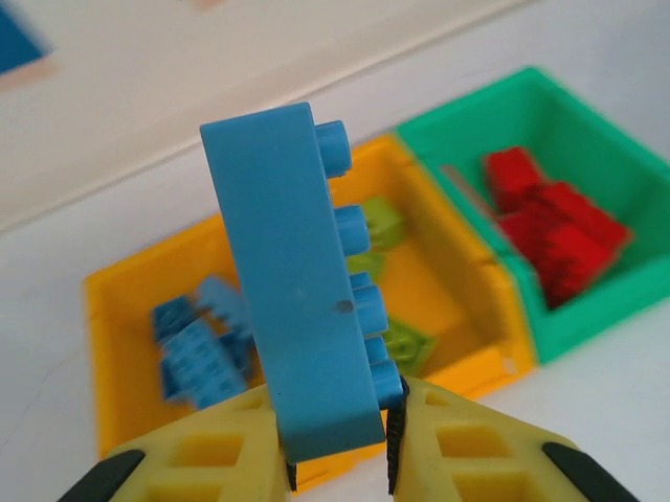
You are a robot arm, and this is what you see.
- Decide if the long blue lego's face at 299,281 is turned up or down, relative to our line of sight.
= down
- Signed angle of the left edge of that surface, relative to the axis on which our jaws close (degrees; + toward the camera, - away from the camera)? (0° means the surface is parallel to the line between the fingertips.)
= 5
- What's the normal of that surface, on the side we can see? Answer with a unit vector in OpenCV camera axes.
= (0.07, 0.10, -0.99)
